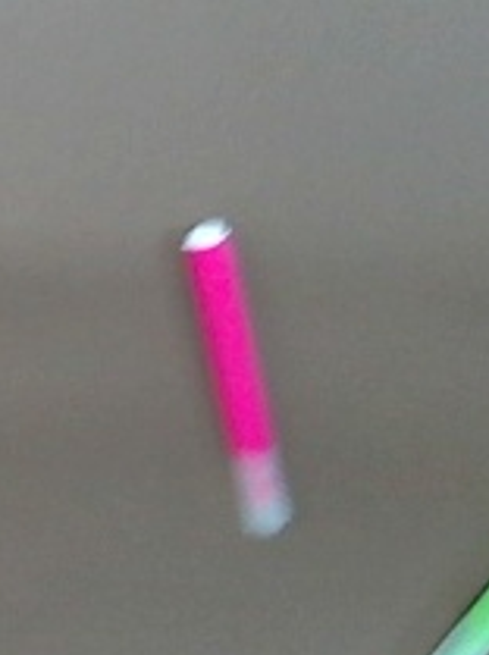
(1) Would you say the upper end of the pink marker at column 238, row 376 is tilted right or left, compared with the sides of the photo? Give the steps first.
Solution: Ends: upper column 205, row 221; lower column 271, row 534
Result: Left.
